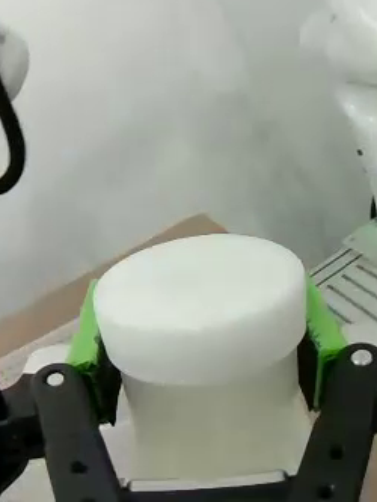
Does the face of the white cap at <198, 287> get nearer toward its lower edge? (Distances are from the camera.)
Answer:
yes
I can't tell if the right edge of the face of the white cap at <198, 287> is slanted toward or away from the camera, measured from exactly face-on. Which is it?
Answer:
toward the camera
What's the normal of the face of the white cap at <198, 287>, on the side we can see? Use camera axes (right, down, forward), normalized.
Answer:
(-0.15, -0.88, -0.45)
